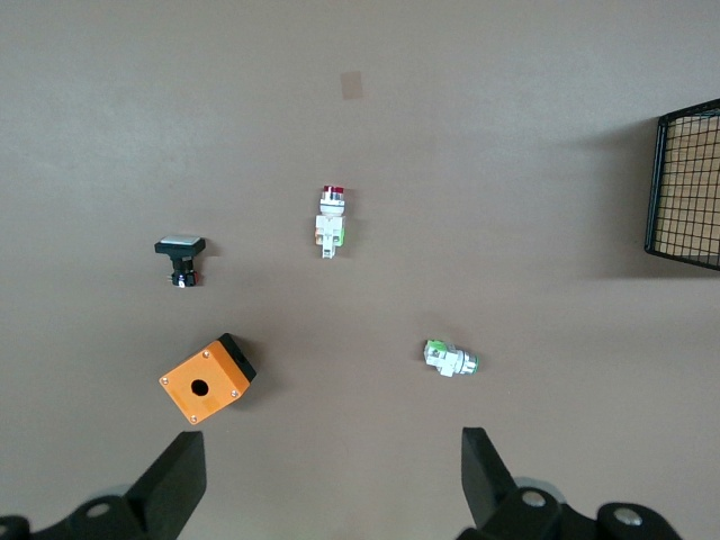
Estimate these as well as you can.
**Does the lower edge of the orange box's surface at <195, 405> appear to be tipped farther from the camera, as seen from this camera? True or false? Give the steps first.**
Normal (right, down, forward): [-0.09, 0.16, -0.98]
Result: true

